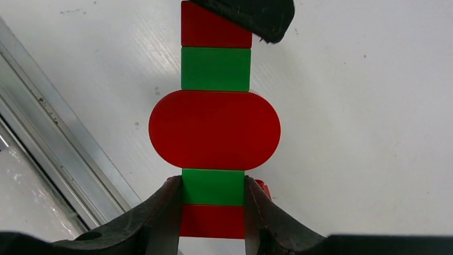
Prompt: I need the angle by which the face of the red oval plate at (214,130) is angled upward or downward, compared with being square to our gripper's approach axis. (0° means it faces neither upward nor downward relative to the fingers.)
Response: 34° upward

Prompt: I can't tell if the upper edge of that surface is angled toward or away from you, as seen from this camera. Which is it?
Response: Toward me

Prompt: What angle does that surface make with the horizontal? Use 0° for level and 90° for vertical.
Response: 18°

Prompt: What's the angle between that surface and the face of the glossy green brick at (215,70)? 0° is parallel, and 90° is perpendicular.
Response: 0°

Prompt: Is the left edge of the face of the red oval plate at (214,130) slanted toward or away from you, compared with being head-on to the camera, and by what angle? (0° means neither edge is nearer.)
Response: 4° away from me

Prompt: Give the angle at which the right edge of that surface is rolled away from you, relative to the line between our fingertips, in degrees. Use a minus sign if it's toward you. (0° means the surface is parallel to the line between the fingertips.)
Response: -2

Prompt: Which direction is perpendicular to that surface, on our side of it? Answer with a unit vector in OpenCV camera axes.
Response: [-0.03, 0.20, -0.98]

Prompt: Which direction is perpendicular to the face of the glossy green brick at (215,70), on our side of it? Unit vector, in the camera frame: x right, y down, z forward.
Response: [-0.03, 0.20, -0.98]

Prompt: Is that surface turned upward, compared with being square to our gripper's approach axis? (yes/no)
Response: Yes

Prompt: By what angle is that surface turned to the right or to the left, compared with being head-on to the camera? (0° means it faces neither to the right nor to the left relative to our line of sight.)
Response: 4° to the left

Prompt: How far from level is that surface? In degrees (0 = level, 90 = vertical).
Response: 18°

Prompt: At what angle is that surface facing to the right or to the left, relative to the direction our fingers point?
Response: 2° to the left

